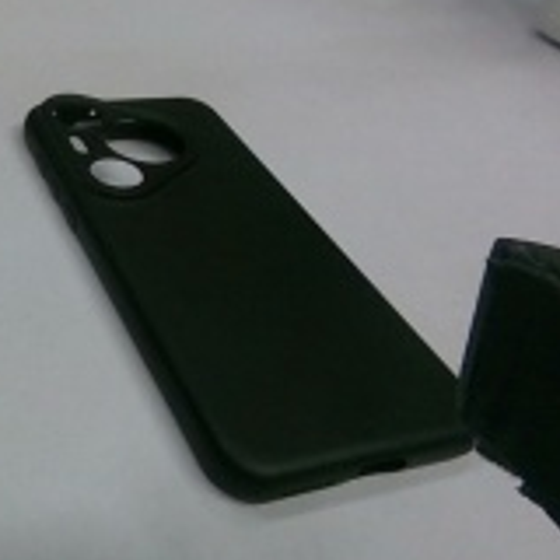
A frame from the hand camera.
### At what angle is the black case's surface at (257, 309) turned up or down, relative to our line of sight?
up by 47 degrees

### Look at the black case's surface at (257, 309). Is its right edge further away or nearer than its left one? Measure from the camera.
further away

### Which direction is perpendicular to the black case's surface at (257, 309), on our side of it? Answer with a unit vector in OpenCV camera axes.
(0.32, -0.72, -0.61)

